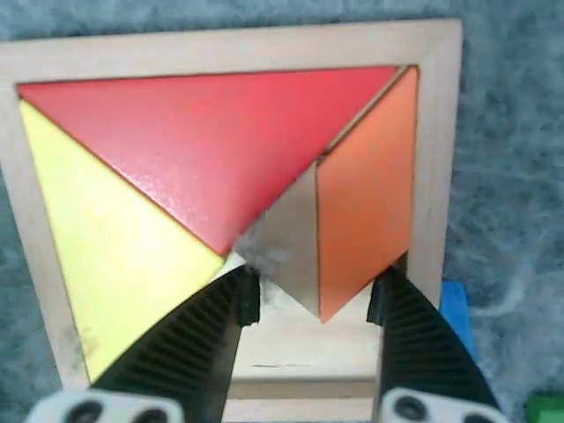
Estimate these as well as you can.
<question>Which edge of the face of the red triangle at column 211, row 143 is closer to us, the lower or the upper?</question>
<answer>the upper edge</answer>
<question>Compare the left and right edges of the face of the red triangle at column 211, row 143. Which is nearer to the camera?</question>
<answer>the right edge</answer>
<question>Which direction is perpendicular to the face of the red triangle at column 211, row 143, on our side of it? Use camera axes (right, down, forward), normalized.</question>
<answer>x=-0.07, y=0.30, z=-0.95</answer>
